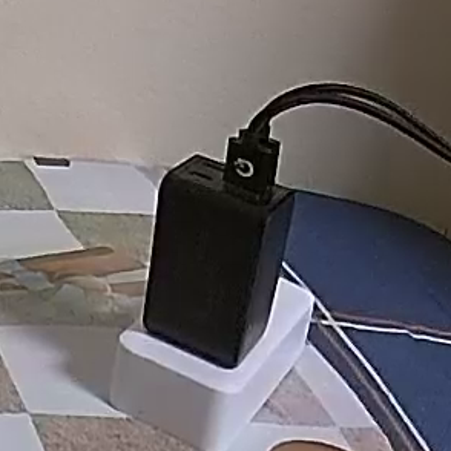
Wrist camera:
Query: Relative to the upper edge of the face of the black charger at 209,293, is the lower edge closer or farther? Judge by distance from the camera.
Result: Farther
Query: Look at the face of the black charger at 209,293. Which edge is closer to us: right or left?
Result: Right
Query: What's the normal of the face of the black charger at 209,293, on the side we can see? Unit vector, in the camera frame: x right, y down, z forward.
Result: x=-0.27, y=0.32, z=-0.91
